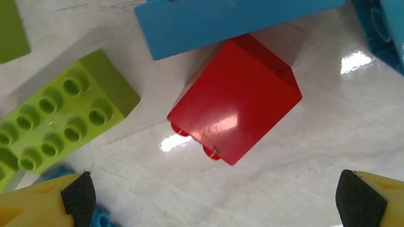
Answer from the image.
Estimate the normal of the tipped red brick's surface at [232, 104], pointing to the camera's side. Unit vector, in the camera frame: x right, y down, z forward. x=-0.15, y=0.47, z=-0.87
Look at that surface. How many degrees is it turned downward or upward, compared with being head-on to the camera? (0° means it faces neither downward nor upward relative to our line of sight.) downward by 26°
